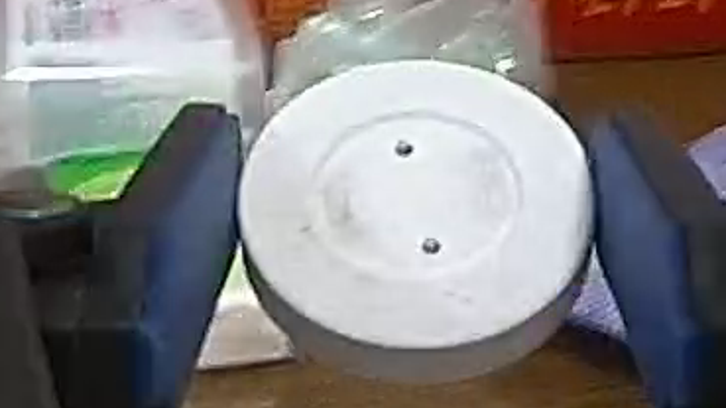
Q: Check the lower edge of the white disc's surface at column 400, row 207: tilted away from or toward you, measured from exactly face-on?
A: Toward
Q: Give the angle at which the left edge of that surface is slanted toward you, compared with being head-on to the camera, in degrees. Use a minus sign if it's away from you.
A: 2
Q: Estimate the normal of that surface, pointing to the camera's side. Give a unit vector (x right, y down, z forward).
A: x=0.00, y=-0.44, z=-0.90
